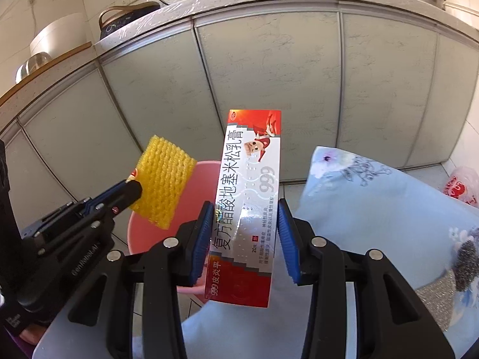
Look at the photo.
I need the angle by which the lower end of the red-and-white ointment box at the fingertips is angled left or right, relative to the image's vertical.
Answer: 5° left
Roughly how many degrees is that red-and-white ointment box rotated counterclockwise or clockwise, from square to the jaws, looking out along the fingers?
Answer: 6° clockwise
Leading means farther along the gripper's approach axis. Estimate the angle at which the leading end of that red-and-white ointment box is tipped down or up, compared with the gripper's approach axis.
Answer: 52° up
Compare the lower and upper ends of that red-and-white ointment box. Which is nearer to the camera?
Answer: Lower
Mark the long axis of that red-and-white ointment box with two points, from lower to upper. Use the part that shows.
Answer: (x=237, y=305) and (x=253, y=108)
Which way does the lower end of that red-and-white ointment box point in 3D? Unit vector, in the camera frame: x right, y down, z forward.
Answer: (-0.09, 0.96, -0.28)
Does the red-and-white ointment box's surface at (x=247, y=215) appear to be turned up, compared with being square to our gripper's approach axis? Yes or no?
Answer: Yes
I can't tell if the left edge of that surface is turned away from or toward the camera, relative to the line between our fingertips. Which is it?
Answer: Away
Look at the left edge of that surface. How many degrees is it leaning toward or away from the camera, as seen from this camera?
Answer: 8° away
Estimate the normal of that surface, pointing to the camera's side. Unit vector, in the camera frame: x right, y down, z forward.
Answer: (-0.17, -0.29, -0.94)
